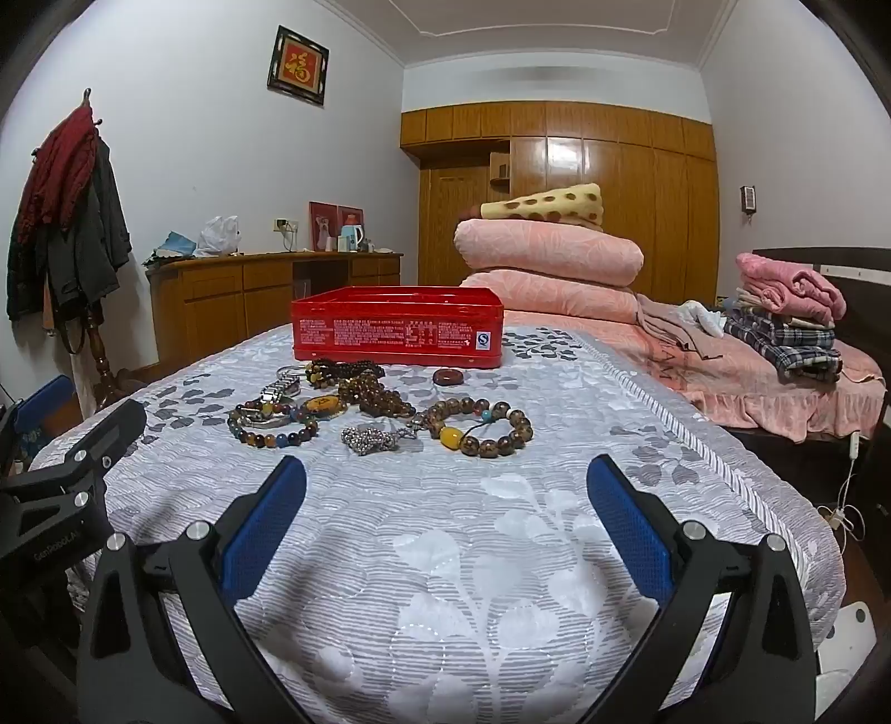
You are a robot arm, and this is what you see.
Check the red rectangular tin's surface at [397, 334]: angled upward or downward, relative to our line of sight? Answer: Down
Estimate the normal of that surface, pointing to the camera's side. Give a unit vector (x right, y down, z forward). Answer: x=-0.05, y=0.28, z=-0.96
